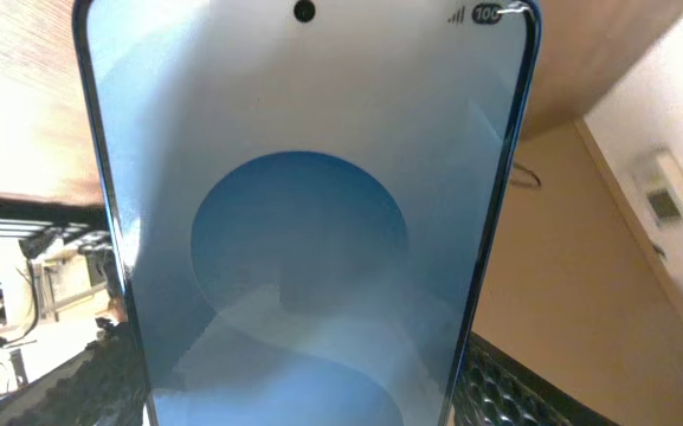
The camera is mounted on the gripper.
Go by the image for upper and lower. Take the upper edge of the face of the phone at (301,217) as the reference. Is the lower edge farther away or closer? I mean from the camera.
farther away
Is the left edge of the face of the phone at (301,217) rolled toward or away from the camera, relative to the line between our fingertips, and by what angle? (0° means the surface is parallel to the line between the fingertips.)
0 deg
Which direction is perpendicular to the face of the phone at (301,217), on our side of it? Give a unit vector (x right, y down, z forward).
[0.08, 0.37, -0.93]
